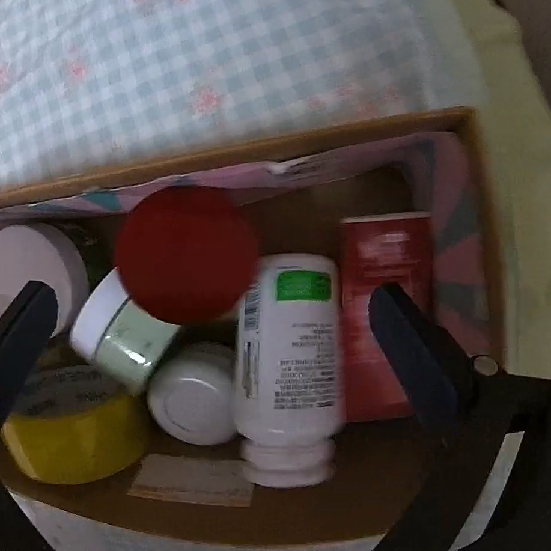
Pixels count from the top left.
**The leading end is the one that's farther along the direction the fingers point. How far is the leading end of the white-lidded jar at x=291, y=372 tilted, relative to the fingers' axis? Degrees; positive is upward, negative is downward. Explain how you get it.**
Ends: upper x=290, y=254; lower x=286, y=487
Axis, lower to upper (right, down, forward): (-0.02, -0.99, 0.16)
Fingers: (-0.16, -0.49, 0.86)
Result: 51

